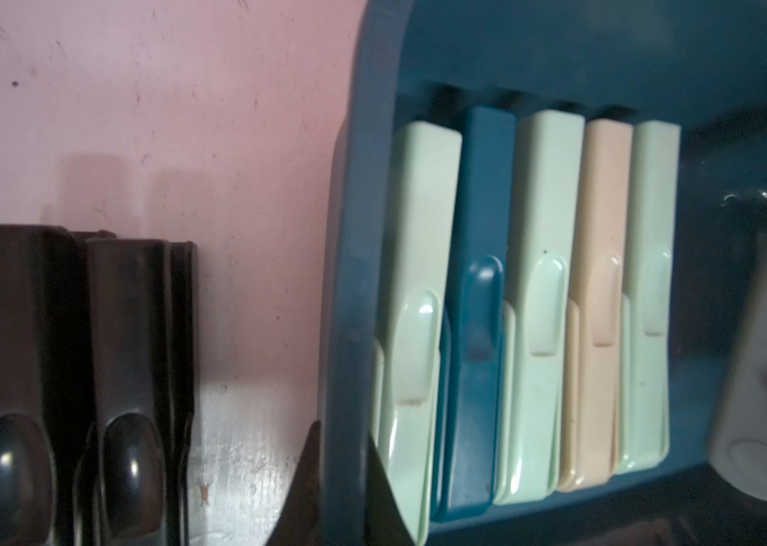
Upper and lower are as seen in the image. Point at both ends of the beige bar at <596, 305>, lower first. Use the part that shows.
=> <584, 500> and <607, 118>
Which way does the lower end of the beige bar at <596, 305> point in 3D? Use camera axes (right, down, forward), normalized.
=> [-0.03, 1.00, 0.06]
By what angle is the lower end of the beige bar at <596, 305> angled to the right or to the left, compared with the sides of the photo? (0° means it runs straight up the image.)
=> left by 3°
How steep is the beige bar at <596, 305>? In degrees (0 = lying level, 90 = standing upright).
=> 1°
